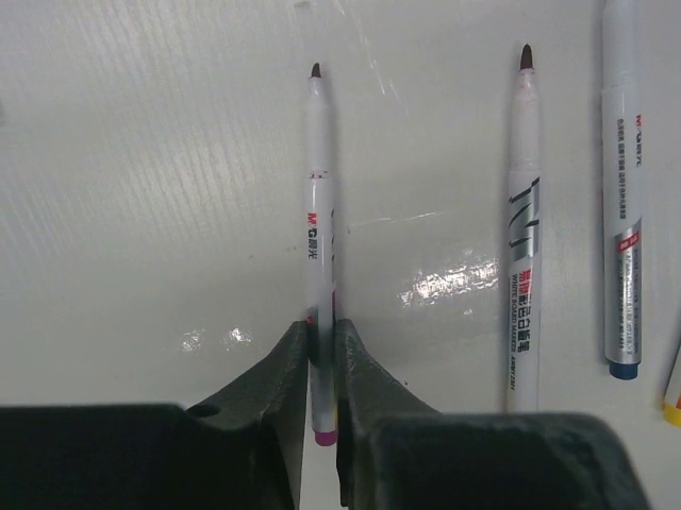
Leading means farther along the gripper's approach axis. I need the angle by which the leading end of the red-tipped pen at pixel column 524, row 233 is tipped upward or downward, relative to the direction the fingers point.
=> 57° upward
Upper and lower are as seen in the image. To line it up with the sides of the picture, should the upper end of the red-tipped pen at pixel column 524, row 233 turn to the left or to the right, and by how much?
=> 0°
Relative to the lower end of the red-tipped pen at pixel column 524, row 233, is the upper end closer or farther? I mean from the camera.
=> closer
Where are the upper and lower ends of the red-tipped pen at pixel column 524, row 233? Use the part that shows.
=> column 523, row 45 and column 522, row 413
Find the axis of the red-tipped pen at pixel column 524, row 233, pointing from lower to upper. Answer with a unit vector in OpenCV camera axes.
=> [-0.10, -0.97, -0.24]
